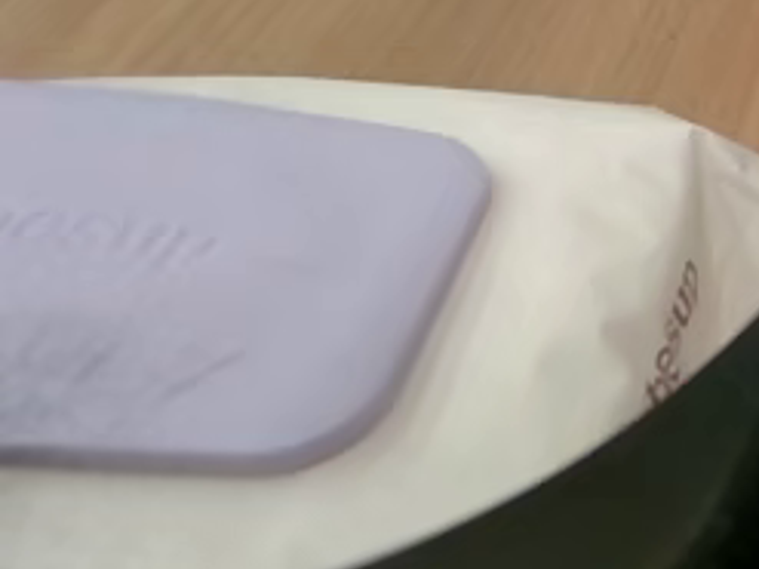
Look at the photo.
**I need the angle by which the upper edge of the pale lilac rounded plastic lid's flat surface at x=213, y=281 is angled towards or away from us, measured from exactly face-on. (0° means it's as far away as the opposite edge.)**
47 degrees away.

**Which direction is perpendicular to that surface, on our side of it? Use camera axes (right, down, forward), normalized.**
x=-0.04, y=-0.72, z=-0.69

